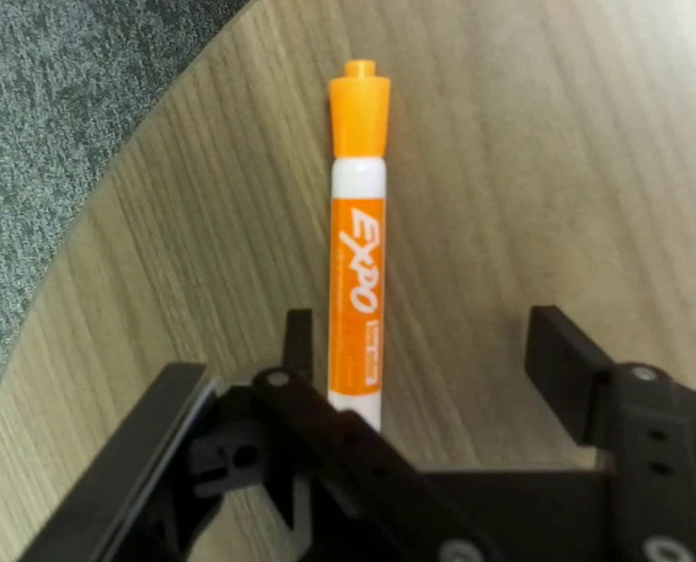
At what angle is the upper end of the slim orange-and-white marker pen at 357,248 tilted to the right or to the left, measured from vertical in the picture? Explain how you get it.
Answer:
Ends: upper 358,60; lower 356,429
Result: 0°.
